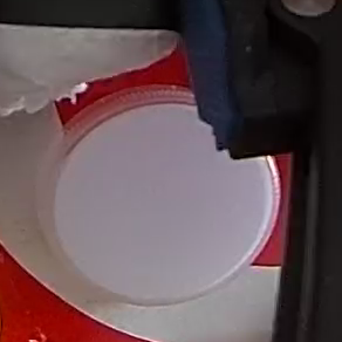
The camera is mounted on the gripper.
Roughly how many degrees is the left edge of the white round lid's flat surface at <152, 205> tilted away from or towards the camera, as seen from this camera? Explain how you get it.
Normal (right, down, forward): (0.17, 0.23, -0.96)
Result: towards by 9°
